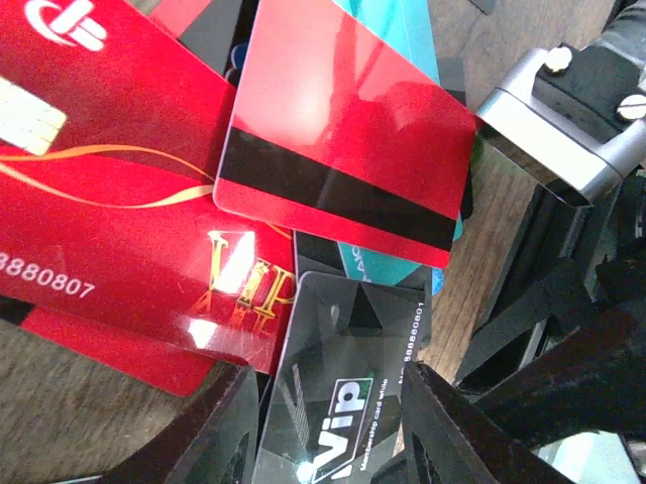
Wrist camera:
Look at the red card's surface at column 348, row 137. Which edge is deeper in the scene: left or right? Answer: Right.
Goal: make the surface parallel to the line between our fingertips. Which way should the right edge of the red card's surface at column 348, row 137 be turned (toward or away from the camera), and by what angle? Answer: Turn it toward the camera by 38 degrees.
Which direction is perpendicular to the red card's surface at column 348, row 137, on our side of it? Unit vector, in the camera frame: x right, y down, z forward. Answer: (0.60, 0.13, -0.79)
